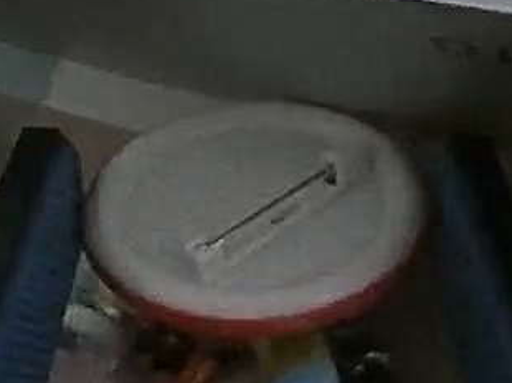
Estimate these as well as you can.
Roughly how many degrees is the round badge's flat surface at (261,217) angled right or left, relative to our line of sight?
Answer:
Left by 4°
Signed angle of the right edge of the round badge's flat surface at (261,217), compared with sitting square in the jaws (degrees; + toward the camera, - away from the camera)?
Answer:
3
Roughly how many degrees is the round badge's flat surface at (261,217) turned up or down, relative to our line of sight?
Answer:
Up by 47°
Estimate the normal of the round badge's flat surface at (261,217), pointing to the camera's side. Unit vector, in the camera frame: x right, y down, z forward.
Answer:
(-0.06, -0.74, -0.67)
